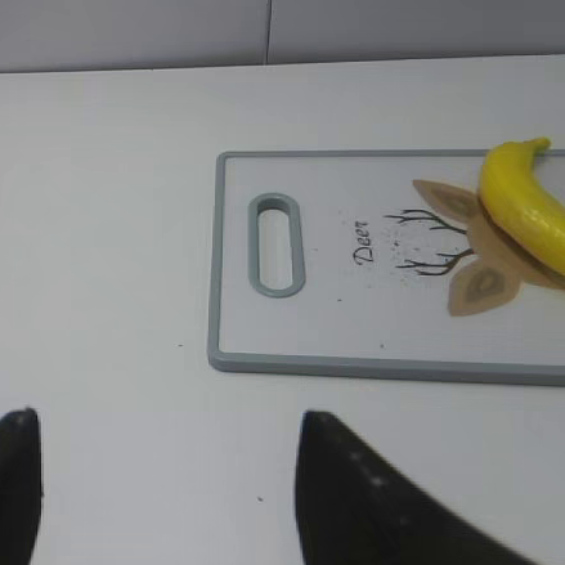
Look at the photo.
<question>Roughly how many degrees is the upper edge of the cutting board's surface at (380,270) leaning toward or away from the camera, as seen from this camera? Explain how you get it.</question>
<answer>Normal (right, down, forward): x=0.07, y=-0.68, z=-0.73
Result: 44° away from the camera</answer>
